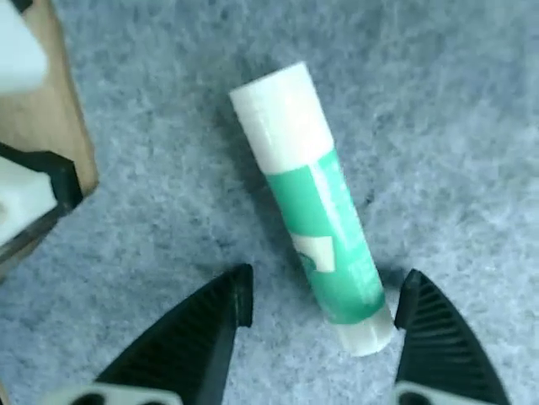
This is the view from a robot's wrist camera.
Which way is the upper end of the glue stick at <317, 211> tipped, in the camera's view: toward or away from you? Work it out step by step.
Ends: upper <264, 76>; lower <373, 353>
Axis, lower to upper (right, down, forward): (-0.38, -0.86, -0.34)
Result: toward me
